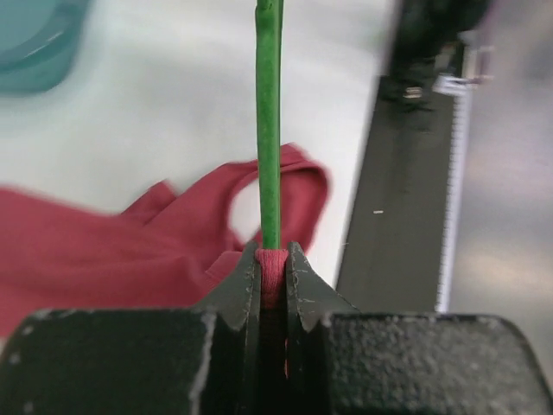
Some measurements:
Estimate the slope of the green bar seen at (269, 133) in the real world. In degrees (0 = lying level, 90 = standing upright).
22 degrees
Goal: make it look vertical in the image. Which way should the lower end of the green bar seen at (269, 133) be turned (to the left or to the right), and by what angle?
0 degrees
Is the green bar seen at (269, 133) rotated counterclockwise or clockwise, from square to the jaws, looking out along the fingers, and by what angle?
CW by 1 degree
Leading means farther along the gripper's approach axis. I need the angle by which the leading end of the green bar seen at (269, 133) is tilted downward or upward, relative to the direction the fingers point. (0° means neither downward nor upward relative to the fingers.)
up by 47 degrees
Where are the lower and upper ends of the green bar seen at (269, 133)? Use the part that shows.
(269, 248) and (268, 0)
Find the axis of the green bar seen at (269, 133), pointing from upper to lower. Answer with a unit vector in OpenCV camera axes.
(0.00, 0.99, 0.12)
